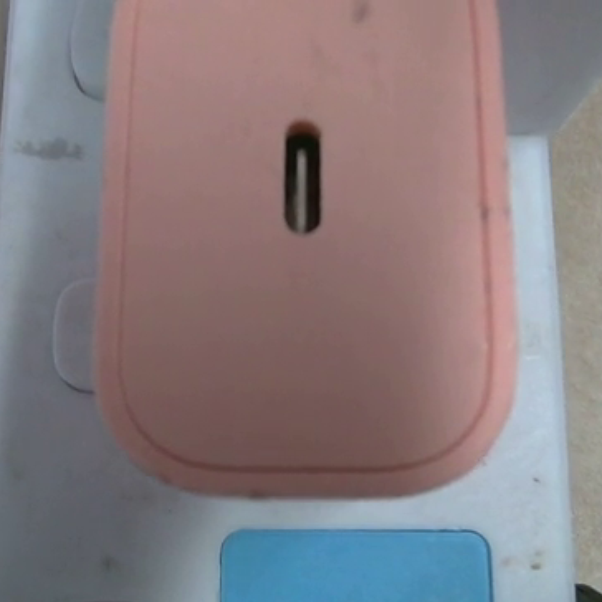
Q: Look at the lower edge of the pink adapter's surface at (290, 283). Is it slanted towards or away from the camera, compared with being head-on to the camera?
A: towards the camera
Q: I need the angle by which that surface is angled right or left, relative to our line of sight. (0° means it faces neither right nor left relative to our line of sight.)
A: left by 2°
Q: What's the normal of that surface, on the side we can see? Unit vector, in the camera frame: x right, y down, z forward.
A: x=-0.02, y=-0.20, z=-0.98
